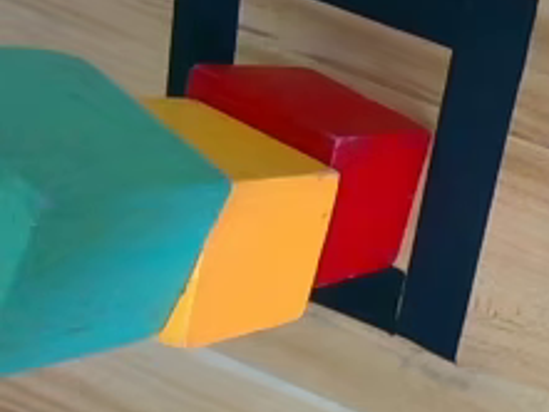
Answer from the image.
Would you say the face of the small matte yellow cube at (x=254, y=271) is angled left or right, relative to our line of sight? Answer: Right
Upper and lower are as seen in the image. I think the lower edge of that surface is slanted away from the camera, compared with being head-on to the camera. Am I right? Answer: Yes
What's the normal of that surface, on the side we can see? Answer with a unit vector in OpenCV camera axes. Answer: x=0.69, y=0.42, z=-0.59
